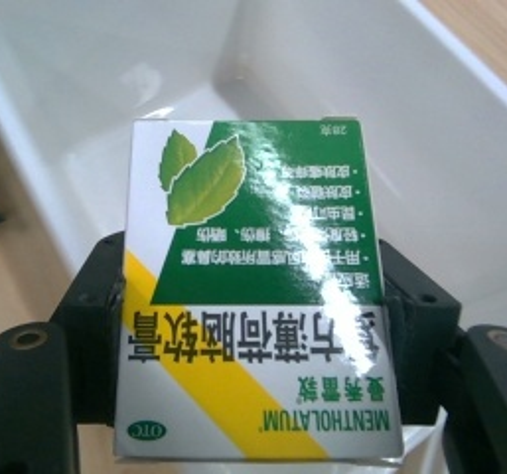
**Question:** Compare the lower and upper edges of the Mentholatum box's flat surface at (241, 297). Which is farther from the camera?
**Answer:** upper

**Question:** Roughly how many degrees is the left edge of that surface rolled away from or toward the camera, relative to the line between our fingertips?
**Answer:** 3 degrees away

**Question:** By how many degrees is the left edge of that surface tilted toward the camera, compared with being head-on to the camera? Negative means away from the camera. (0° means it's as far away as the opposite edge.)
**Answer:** 2

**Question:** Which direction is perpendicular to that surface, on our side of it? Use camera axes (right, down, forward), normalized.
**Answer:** x=0.06, y=-0.33, z=-0.94

